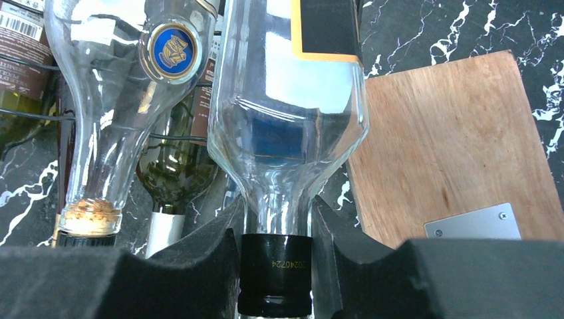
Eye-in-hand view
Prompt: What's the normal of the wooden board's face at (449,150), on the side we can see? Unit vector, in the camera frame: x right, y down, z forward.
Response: (0.02, -0.12, -0.99)

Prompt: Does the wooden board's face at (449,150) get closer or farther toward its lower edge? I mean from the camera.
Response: Closer

